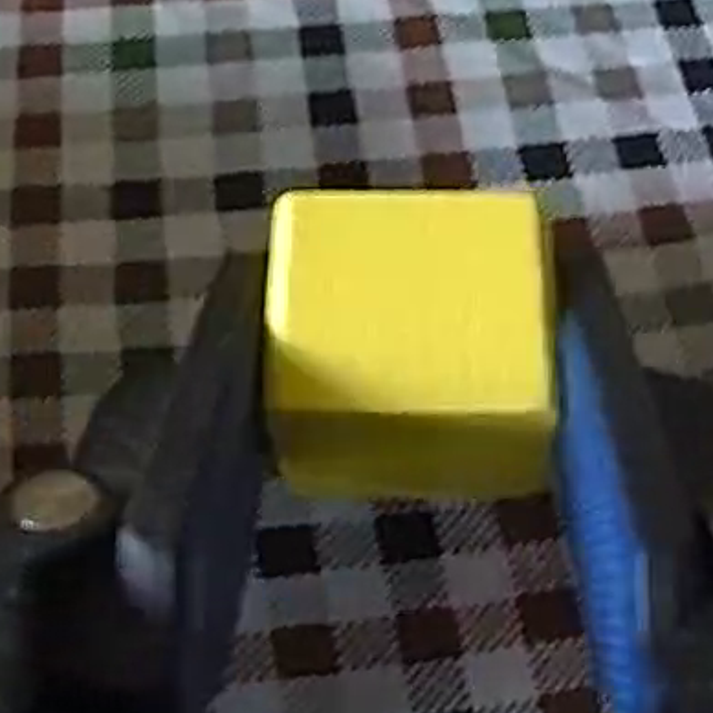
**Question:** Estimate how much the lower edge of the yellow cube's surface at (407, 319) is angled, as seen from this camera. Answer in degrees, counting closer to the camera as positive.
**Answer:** 23

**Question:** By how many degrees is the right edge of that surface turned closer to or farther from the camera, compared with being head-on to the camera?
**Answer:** 1° closer.

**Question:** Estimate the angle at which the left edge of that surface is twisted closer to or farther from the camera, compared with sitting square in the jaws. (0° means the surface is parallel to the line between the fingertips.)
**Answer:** 2° farther.

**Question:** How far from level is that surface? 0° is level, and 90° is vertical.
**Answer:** 6°.

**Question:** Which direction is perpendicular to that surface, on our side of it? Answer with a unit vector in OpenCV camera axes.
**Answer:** x=-0.06, y=-0.36, z=-0.93

